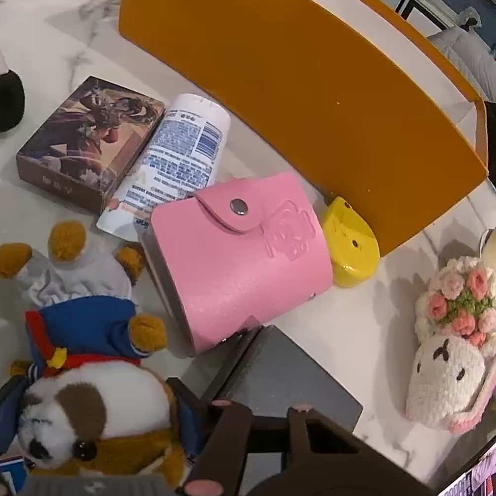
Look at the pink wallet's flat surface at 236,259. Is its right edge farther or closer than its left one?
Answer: farther
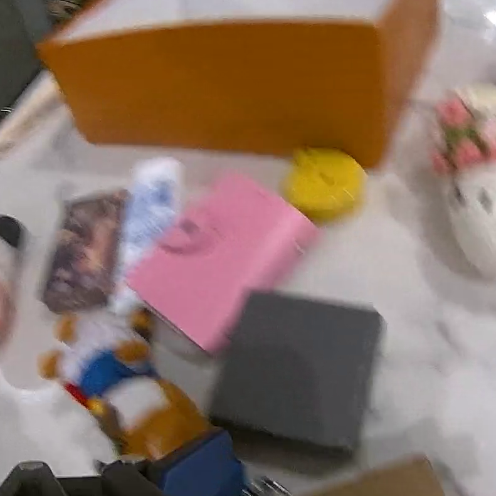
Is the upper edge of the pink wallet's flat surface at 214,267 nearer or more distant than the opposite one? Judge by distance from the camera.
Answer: more distant
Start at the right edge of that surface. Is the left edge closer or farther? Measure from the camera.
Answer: farther
